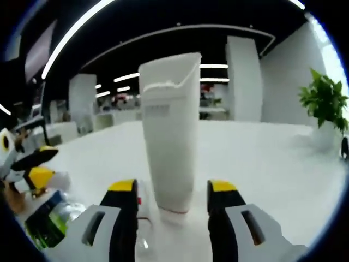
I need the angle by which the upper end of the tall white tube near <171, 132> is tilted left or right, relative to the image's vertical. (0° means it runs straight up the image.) Left by 1 degree.
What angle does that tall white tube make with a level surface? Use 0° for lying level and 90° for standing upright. 88 degrees.
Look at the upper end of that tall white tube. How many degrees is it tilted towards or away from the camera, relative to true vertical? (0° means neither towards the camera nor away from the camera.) 0 degrees.
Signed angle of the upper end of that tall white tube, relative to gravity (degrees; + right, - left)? 2
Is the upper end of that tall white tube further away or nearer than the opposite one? Nearer.
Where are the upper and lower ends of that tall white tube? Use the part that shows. <170, 51> and <172, 213>
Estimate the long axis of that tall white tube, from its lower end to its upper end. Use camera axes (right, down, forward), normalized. x=0.00, y=-0.97, z=-0.26
